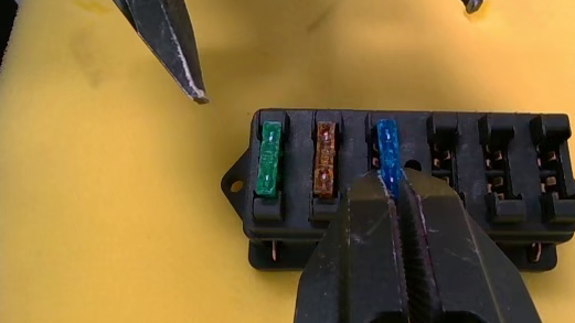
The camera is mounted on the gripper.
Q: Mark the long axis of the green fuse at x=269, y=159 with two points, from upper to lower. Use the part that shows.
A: x=273, y=122 and x=266, y=197
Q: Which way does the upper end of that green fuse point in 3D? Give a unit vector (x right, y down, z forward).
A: [0.07, -0.93, 0.37]
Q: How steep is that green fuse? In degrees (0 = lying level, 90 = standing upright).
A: 1°
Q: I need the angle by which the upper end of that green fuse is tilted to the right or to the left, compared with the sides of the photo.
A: to the right by 5°
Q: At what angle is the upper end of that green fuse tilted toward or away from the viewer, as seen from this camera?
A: away from the viewer by 22°
